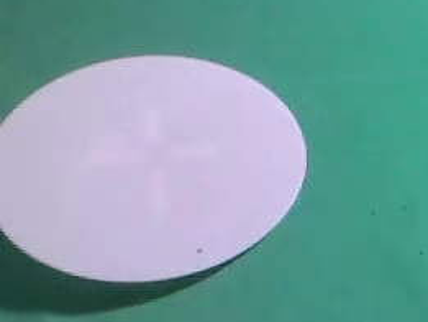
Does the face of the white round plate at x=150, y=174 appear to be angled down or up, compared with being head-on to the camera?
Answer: up
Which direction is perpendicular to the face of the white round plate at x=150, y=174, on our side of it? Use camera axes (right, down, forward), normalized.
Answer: (-0.07, -0.65, -0.75)
